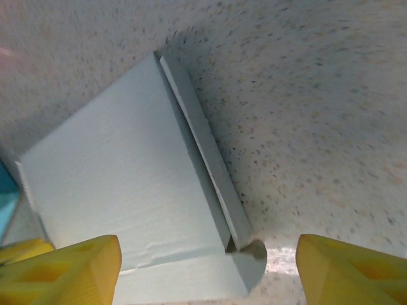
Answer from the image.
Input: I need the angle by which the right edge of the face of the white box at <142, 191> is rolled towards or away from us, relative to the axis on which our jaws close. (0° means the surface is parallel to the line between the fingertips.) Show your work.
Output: Normal (right, down, forward): x=-0.48, y=0.06, z=-0.88
Line between the fingertips: x=1.00, y=-0.01, z=-0.01
Result: 28 degrees towards
